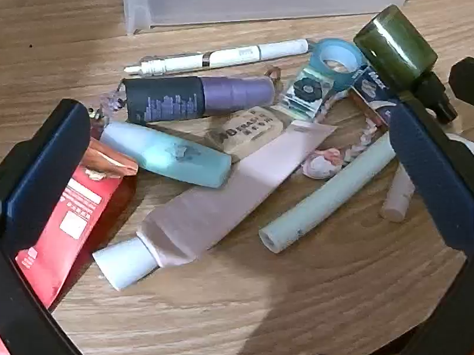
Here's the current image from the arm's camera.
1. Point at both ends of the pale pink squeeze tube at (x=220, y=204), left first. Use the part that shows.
(x=106, y=278) and (x=325, y=117)
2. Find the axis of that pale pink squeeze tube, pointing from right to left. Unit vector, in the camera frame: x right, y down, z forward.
x=-0.73, y=0.58, z=-0.36
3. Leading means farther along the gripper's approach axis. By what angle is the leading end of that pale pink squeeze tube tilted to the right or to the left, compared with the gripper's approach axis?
right by 48 degrees
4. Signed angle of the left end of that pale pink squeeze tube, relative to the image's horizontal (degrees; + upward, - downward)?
-36
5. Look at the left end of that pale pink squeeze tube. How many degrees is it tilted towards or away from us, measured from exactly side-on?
towards by 19 degrees
